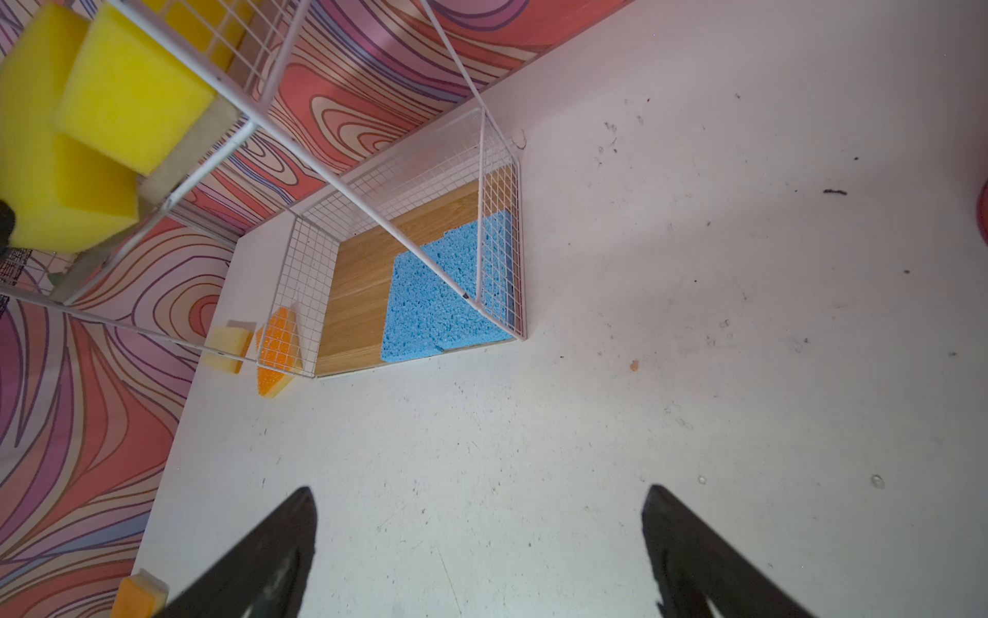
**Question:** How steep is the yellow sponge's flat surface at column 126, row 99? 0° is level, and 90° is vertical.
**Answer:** 88°

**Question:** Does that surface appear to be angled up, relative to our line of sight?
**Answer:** no

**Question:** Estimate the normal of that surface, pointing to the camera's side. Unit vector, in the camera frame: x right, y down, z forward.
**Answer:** [0.00, 0.90, -0.44]

